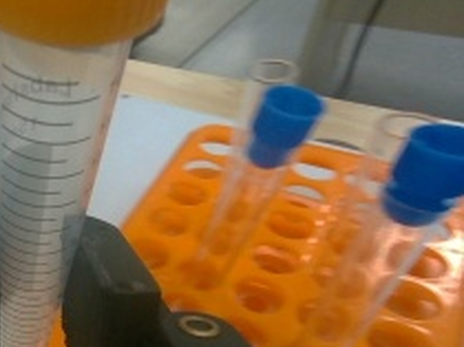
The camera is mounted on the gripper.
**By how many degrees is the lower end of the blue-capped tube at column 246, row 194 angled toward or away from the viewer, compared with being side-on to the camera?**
50 deg away.

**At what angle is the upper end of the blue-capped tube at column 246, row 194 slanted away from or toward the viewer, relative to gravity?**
11 deg toward.

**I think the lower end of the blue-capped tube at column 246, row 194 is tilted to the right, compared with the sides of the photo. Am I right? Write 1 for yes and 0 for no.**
0

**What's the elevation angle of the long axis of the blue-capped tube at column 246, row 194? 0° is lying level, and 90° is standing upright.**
77 deg.

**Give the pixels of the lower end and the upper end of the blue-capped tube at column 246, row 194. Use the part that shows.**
column 197, row 288 and column 302, row 88

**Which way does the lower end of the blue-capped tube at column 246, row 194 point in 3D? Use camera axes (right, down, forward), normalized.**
[-0.25, 0.65, 0.72]

